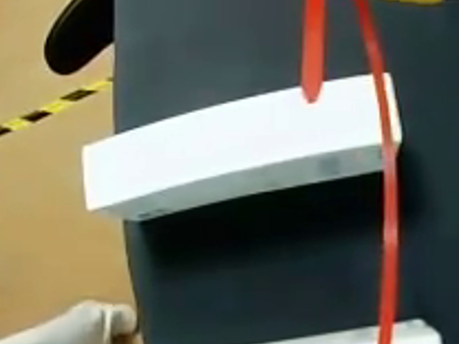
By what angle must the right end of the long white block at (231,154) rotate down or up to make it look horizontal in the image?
Turn it down by 13 deg
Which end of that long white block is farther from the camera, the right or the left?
Left
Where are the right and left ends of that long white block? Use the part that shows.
(381,125) and (84,194)
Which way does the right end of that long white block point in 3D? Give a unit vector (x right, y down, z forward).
x=0.95, y=-0.20, z=-0.23
